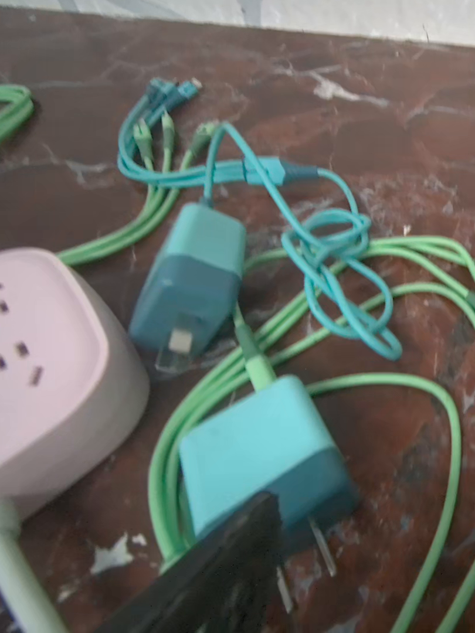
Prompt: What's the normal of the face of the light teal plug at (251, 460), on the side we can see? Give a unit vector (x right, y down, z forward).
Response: [-0.38, -0.61, -0.69]

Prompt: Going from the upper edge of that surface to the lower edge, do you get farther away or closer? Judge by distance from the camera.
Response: closer

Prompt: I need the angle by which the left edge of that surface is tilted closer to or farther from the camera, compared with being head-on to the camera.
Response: farther from the camera by 25°

